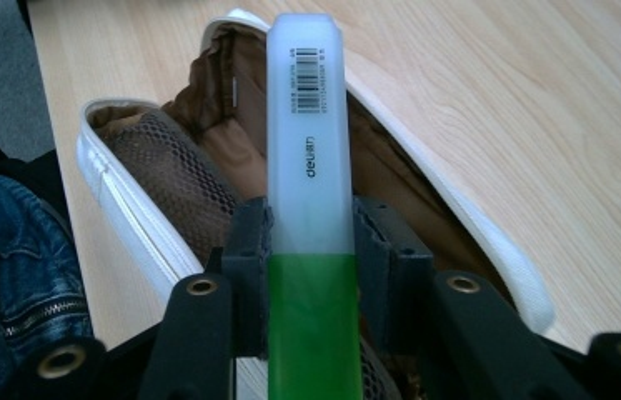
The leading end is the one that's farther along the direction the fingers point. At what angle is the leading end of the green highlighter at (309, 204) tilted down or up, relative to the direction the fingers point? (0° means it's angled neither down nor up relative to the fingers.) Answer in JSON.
{"direction": "up", "degrees": 60}

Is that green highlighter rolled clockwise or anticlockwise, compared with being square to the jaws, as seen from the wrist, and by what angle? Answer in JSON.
{"direction": "anticlockwise", "degrees": 2}

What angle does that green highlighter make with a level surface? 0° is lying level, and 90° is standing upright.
9 degrees

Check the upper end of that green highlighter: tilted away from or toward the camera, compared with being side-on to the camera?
Away

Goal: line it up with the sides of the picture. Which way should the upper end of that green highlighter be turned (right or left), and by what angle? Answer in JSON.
{"turn": "right", "degrees": 2}

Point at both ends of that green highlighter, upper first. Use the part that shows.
(301, 13) and (318, 399)

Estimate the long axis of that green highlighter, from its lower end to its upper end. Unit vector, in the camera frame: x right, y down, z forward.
[-0.04, -0.98, 0.21]

